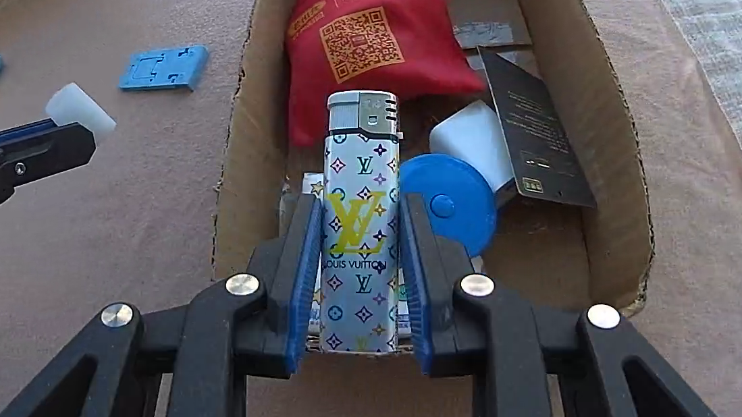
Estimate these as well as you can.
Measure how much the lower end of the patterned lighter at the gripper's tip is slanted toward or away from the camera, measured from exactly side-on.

toward by 6°

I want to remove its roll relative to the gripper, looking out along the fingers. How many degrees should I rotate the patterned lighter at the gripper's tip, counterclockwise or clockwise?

turn it counterclockwise by 2°

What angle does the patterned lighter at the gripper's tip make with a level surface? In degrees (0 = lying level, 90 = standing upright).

12°

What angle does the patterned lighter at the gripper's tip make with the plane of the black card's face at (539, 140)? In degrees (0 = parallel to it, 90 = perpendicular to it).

22°

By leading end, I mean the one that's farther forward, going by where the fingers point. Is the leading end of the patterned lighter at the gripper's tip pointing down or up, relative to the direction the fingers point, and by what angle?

up by 53°

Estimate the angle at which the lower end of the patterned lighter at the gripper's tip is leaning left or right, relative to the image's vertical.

left by 1°

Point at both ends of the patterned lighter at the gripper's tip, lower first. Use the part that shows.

(357, 352) and (364, 90)

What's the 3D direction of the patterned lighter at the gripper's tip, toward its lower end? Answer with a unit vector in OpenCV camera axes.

[-0.02, 0.99, -0.12]

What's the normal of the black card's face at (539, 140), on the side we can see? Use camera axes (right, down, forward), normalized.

[0.40, -0.47, -0.79]

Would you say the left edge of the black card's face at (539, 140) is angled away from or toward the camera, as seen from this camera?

toward

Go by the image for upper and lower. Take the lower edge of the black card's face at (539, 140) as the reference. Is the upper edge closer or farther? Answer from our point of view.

farther

